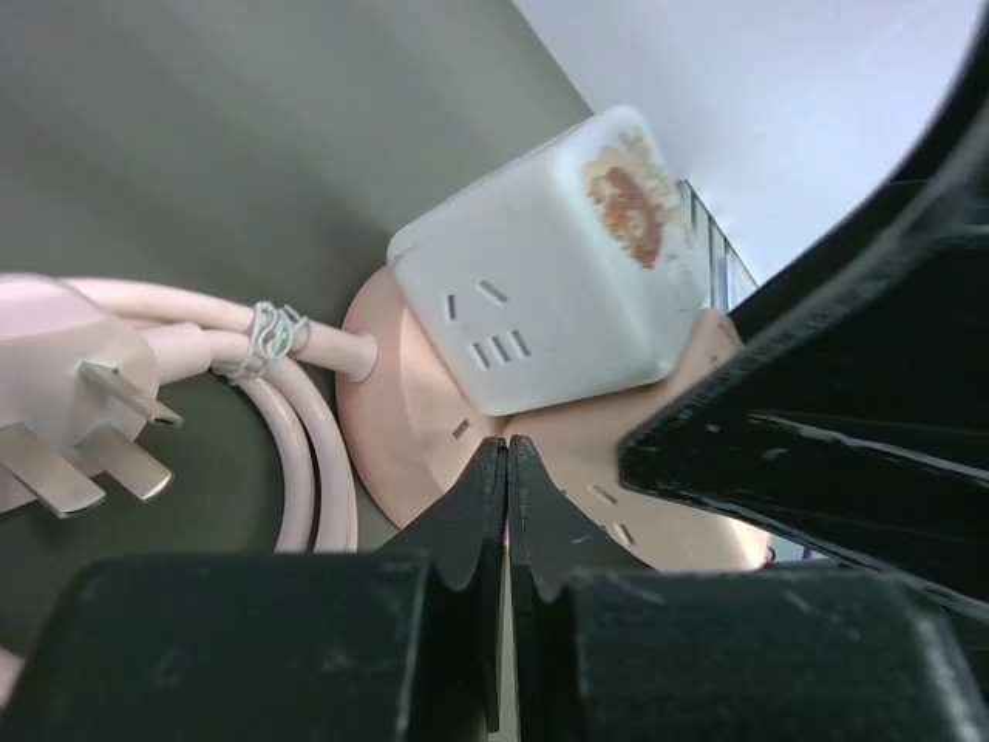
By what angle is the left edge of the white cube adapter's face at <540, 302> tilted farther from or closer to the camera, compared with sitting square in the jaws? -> 20 deg farther
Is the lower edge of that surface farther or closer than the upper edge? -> farther
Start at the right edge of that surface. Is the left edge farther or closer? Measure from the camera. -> farther
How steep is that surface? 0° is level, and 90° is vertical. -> 84 deg
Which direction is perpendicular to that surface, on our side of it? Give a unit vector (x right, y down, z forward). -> x=-0.36, y=0.47, z=-0.81
